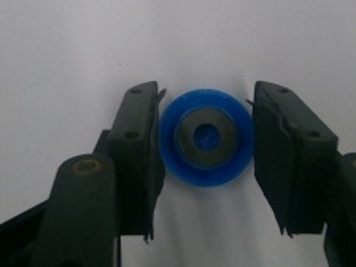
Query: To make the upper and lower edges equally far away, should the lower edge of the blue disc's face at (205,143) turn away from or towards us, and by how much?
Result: turn it towards us by 11°
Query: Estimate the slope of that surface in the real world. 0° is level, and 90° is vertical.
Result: 8°
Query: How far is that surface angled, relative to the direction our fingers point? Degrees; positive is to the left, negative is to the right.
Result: 3
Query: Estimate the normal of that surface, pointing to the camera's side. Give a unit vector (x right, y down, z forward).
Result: (-0.04, 0.15, -0.99)
